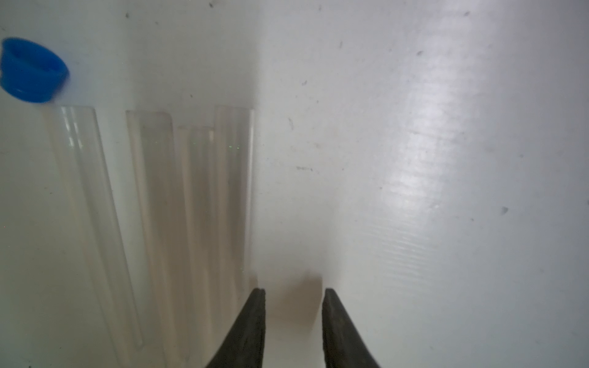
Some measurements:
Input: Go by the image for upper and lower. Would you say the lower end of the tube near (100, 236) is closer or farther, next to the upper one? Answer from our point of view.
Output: Farther.
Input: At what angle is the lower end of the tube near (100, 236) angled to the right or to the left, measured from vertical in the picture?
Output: Right by 15°.
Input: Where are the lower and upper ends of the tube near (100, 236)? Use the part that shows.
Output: (133, 364) and (66, 105)
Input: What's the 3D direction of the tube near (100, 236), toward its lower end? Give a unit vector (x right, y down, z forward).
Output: [-0.05, 0.95, 0.31]
